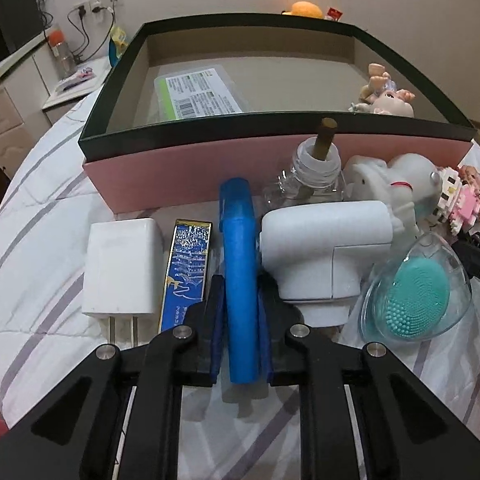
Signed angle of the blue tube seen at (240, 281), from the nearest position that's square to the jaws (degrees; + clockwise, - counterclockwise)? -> -3
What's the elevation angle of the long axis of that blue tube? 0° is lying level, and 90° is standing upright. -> 8°
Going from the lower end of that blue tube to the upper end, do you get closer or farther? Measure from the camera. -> farther
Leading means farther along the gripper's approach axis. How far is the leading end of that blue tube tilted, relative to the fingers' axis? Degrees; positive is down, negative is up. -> -52
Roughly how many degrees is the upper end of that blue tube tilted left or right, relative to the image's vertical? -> left by 3°
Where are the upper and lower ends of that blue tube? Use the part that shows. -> (235, 178) and (245, 383)
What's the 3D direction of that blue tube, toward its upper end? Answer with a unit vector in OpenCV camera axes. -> (-0.05, -0.95, 0.31)
